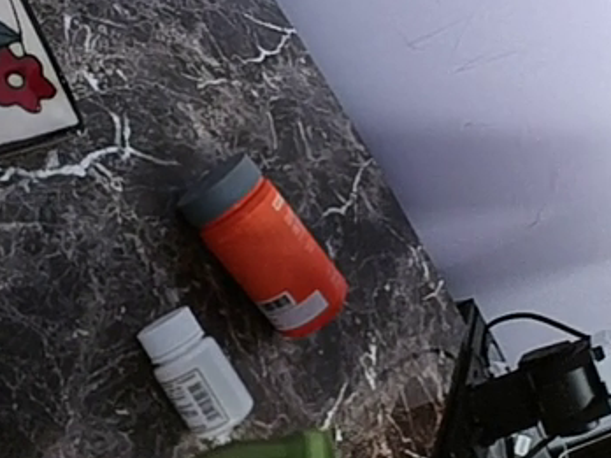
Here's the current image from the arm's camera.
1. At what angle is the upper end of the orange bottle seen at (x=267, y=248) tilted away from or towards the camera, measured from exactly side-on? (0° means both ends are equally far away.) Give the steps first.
Ends: upper (x=210, y=171); lower (x=325, y=324)
Axis, lower to upper (right, down, forward): [-0.56, -0.77, -0.30]
Result: towards the camera by 17°
